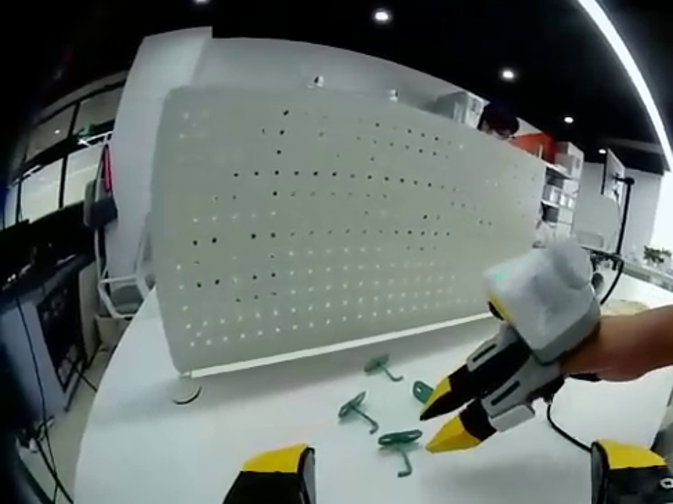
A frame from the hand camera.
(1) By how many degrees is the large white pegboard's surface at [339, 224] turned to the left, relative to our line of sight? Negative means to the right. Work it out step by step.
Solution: Normal (right, down, forward): x=0.33, y=0.20, z=-0.92
Result: -20
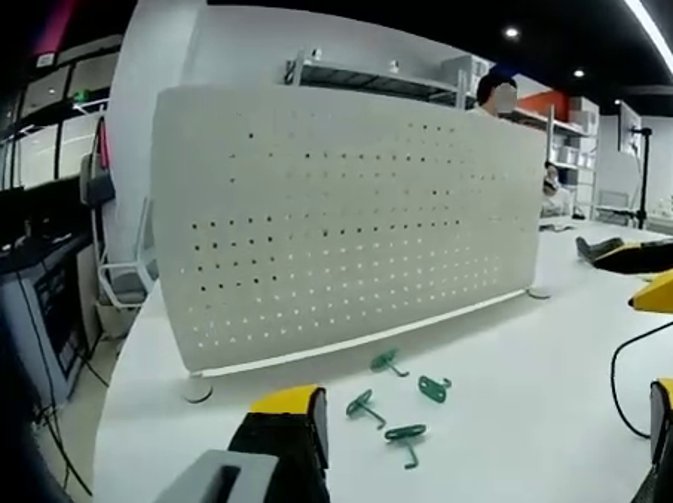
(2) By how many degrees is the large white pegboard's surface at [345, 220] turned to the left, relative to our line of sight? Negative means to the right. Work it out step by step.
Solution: Normal (right, down, forward): x=0.31, y=0.23, z=-0.92
Result: -20
